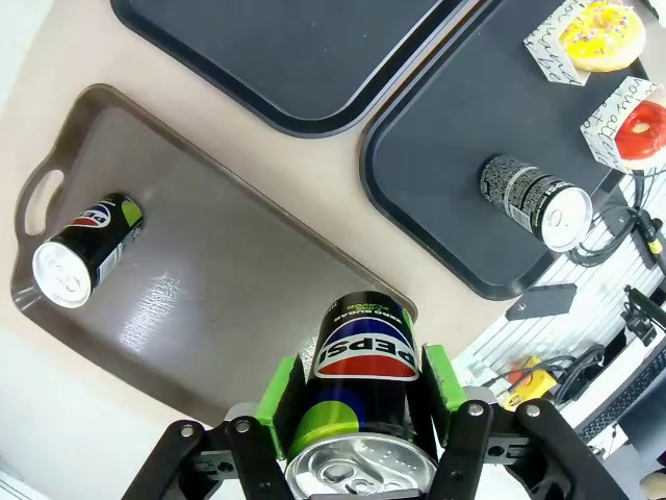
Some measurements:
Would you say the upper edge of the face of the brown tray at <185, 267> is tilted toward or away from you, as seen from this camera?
Toward me.
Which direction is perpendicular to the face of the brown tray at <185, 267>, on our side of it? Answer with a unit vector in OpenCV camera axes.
[0.11, 0.44, -0.89]
